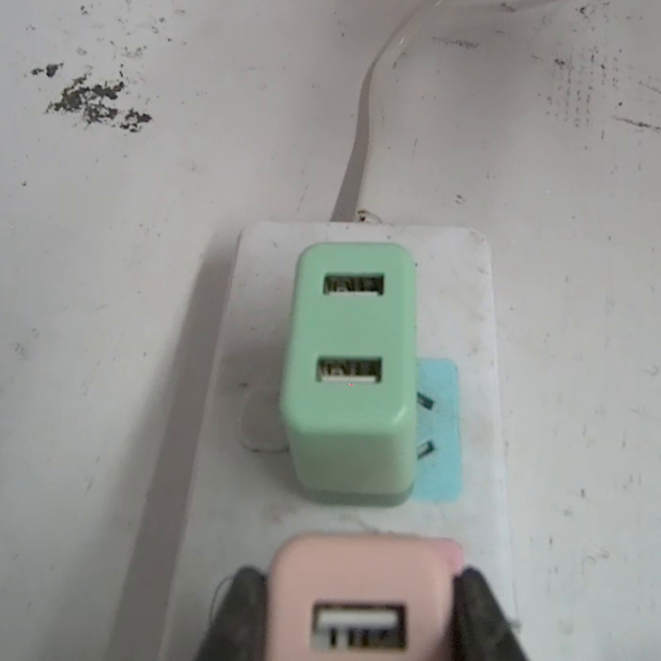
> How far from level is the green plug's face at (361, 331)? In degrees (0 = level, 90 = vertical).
1 degree.
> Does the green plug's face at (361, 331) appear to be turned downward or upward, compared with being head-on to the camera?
Upward.
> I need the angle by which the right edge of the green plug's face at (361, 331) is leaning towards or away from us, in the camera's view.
2 degrees towards us.
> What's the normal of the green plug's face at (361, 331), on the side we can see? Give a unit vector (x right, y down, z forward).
x=-0.07, y=-0.46, z=-0.89
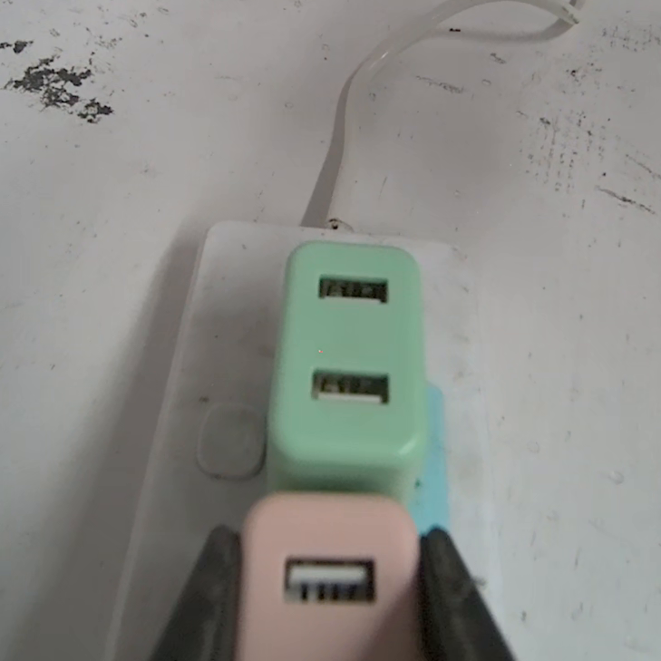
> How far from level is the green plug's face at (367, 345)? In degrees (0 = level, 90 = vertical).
2 degrees.
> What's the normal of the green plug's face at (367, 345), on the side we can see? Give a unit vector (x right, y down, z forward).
x=0.03, y=-0.50, z=-0.86
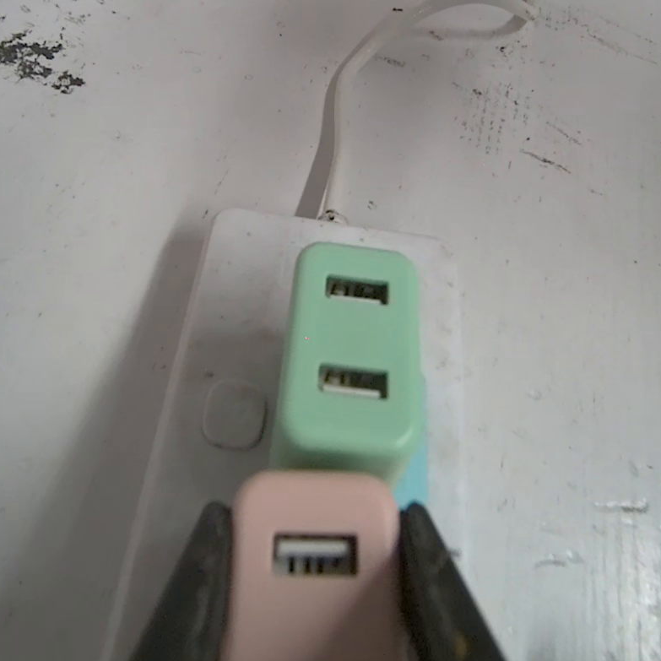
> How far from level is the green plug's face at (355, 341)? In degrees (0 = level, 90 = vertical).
3 degrees.
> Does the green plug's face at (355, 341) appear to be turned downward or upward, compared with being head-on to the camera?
Upward.
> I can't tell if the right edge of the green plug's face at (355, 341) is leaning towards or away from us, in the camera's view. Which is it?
Away from us.
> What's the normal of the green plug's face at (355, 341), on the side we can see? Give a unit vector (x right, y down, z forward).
x=0.16, y=-0.45, z=-0.88
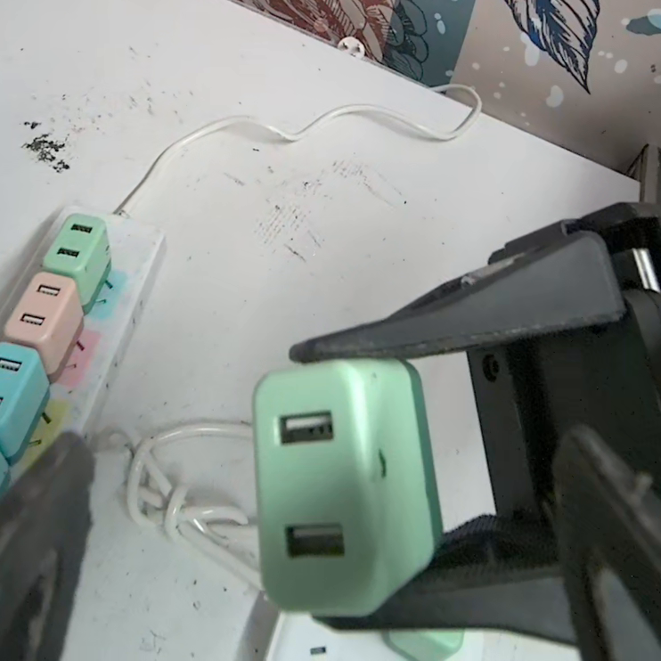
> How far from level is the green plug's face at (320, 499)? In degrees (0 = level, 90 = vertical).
41 degrees.
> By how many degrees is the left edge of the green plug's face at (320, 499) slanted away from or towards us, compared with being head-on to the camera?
17 degrees away from us.
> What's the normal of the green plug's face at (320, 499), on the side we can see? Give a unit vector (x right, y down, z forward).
x=-0.27, y=0.05, z=-0.96
